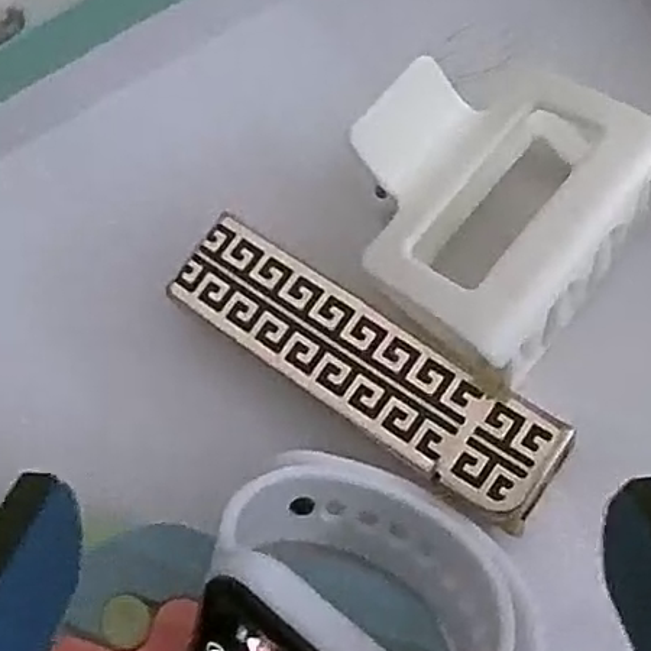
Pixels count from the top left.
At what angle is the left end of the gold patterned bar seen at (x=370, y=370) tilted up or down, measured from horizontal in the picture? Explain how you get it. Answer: Ends: left (x=195, y=246); right (x=546, y=492)
Result: up by 35 degrees
